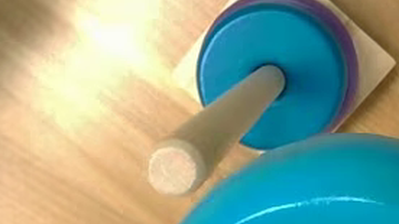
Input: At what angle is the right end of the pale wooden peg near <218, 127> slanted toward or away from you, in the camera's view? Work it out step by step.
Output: Ends: right <279, 69>; left <155, 188>
Axis, left to right (right, down, forward): (0.28, -0.22, 0.93)
Result: Away by 73°.
